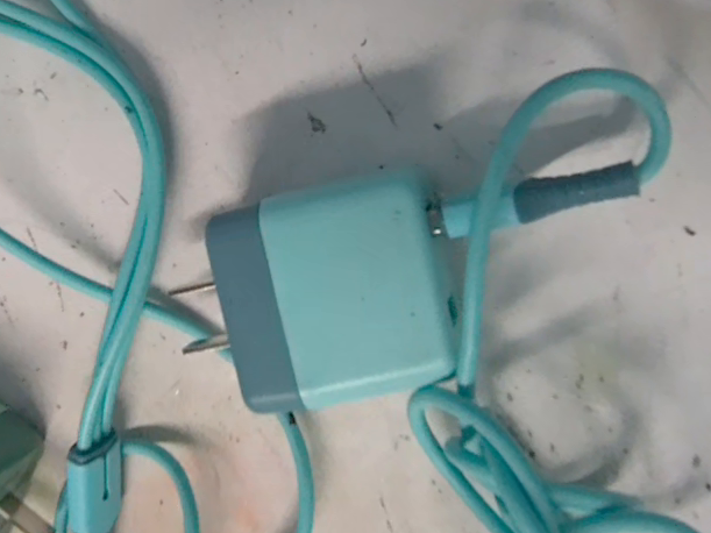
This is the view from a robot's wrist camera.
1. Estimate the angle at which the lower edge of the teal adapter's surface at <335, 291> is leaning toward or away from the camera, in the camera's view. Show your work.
Normal (right, down, forward): x=-0.19, y=0.19, z=-0.96
Result: 13° away
